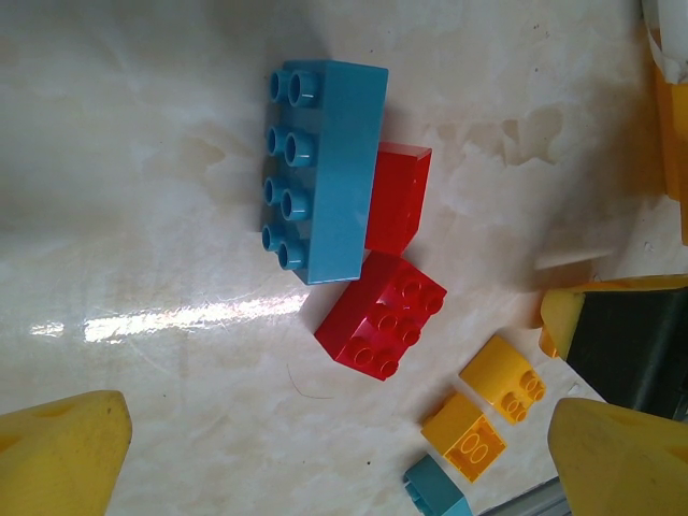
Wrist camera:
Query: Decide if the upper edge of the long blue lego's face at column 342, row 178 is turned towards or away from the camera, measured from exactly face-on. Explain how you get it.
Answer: Normal (right, down, forward): x=0.45, y=0.37, z=-0.82
Result: Towards the camera
